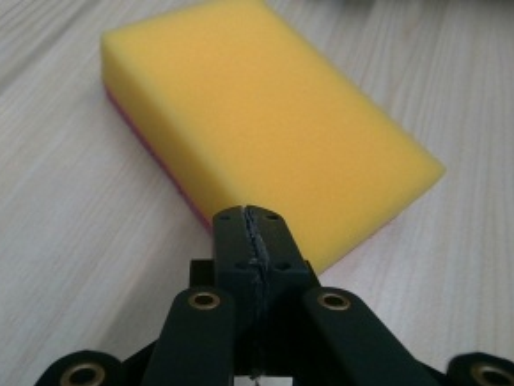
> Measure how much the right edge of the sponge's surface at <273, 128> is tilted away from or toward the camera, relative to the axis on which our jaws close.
9 degrees away
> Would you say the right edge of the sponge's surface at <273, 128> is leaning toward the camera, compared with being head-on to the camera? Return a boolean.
False
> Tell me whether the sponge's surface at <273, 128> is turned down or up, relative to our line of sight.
Up
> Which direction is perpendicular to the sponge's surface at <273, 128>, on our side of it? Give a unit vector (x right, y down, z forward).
[0.26, -0.47, -0.84]
